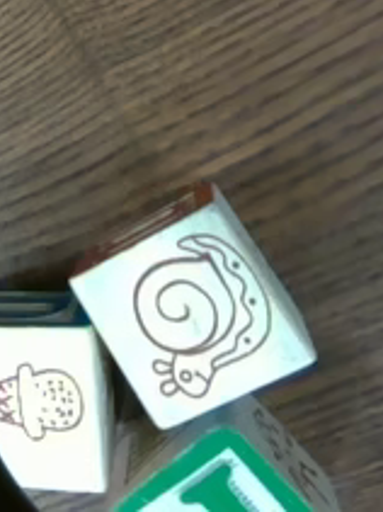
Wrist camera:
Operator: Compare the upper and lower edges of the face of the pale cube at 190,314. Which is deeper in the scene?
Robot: lower
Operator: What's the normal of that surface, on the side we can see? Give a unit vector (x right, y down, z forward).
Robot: (-0.02, 0.21, -0.98)
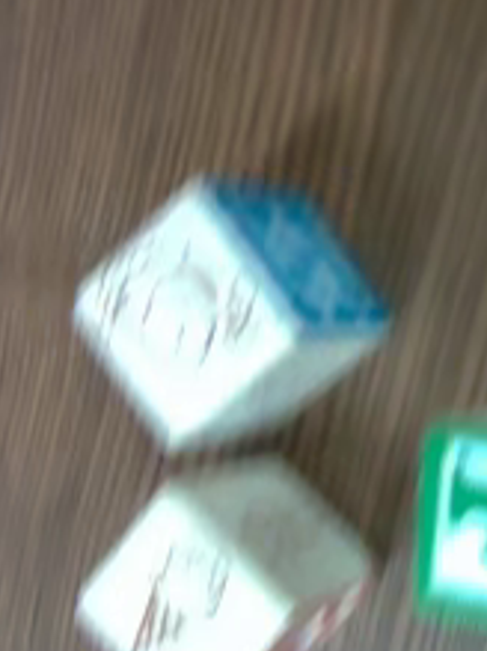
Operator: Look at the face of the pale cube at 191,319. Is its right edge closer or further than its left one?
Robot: closer
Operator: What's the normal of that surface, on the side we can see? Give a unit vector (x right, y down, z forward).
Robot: (-0.60, 0.04, -0.80)
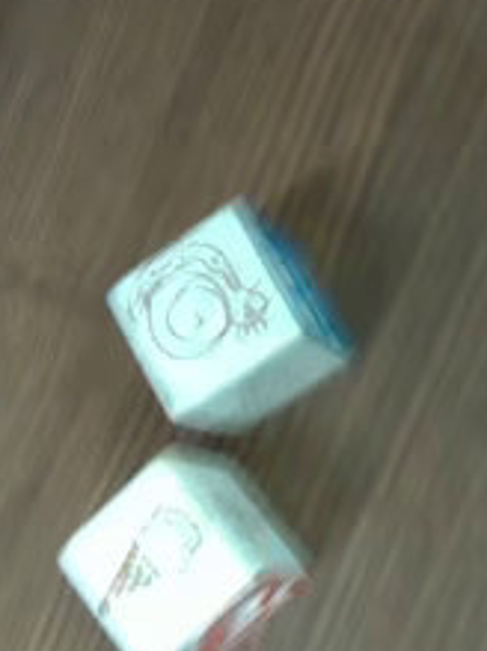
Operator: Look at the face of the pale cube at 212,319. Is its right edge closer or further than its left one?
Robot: closer
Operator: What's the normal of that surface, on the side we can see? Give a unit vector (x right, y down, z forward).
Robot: (-0.42, -0.21, -0.88)
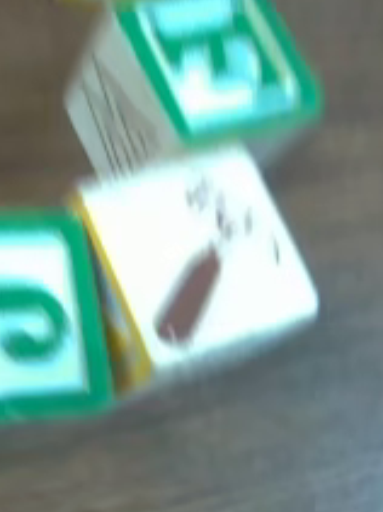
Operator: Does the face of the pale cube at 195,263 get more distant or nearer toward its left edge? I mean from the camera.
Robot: nearer
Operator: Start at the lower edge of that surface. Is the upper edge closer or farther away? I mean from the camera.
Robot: farther away
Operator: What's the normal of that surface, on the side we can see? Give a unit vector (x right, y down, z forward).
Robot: (0.38, -0.34, -0.86)
